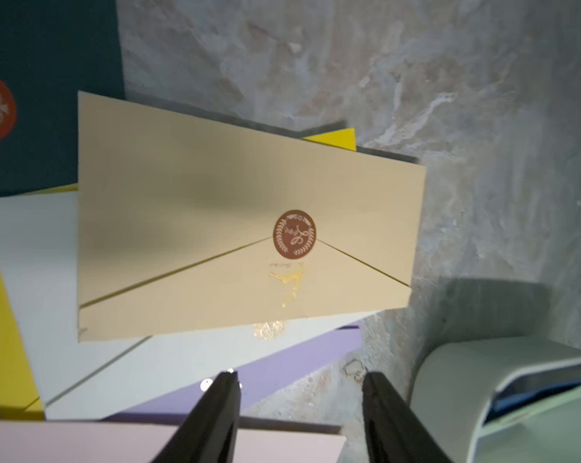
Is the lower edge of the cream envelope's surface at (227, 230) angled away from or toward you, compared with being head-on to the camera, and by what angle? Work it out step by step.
Normal (right, down, forward): (0.36, 0.12, -0.93)
Result: away by 7°
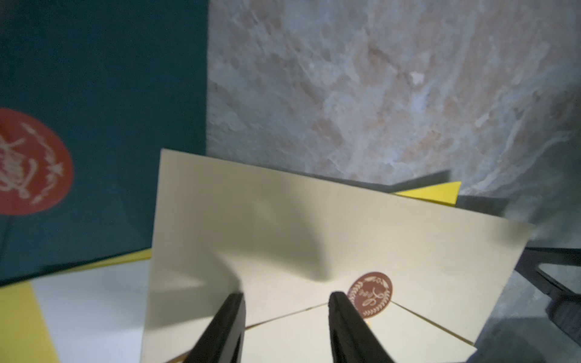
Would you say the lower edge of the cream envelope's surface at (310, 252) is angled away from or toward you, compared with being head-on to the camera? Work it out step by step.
Normal (right, down, forward): (0.28, 0.25, -0.93)
Result: away
